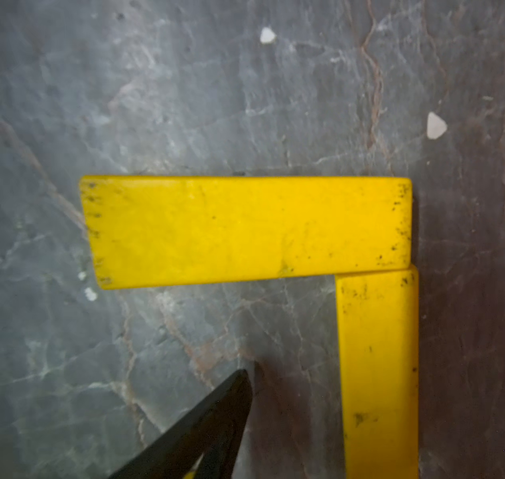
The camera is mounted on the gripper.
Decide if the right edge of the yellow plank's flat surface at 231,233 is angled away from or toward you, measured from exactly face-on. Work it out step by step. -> Normal (right, down, forward): x=-0.17, y=0.21, z=-0.96
Result: toward
